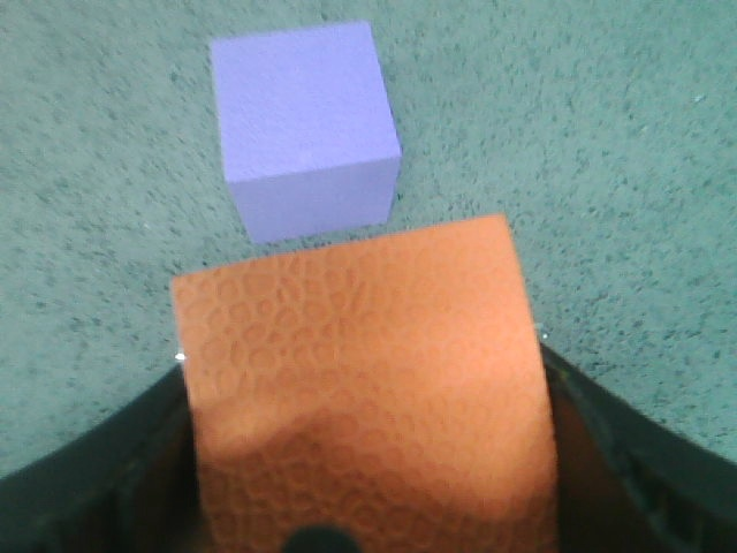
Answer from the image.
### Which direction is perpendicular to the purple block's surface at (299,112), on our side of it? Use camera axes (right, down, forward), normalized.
[0.04, -0.33, -0.94]

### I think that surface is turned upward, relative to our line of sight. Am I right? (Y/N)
Y

